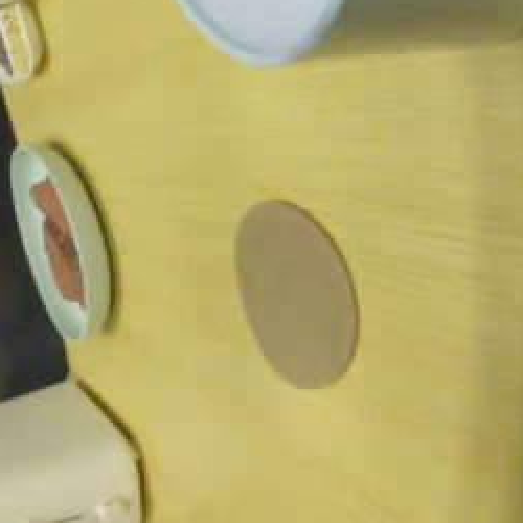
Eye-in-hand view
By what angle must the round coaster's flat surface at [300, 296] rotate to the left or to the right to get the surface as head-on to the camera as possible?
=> Turn it 58 degrees to the right.
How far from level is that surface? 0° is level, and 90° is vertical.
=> 0 degrees.
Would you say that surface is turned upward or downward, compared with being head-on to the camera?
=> Downward.
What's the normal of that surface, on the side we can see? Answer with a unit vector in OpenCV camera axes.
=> [-0.85, 0.22, -0.49]
